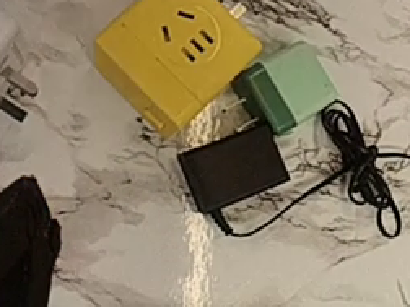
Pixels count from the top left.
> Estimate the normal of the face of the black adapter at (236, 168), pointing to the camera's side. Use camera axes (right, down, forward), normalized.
x=0.18, y=-0.07, z=-0.98
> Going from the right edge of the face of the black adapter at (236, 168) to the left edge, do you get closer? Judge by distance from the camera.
Yep.
